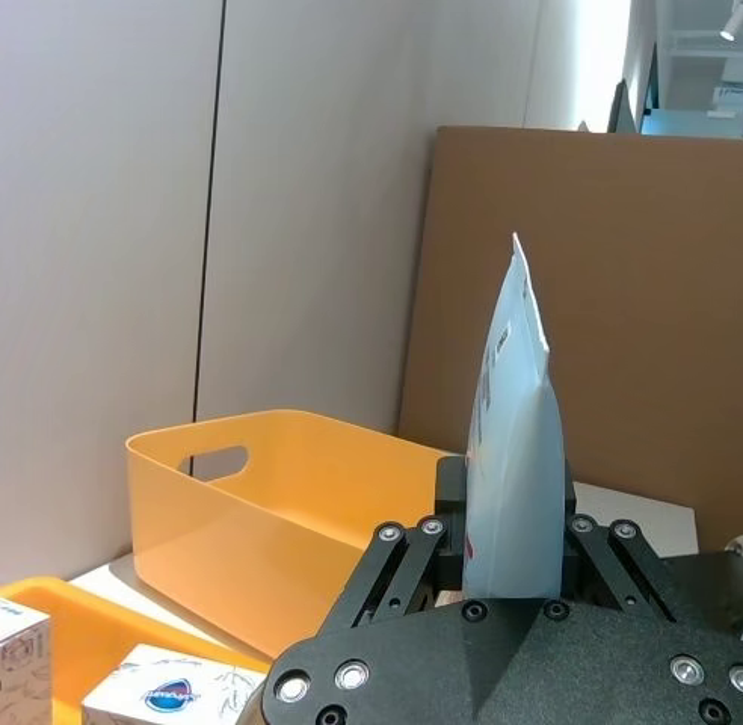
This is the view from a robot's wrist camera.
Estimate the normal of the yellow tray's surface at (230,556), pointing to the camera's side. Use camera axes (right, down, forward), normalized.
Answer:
x=-0.61, y=0.18, z=-0.77
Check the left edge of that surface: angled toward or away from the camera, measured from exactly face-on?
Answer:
away
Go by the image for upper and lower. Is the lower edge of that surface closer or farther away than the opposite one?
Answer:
farther away
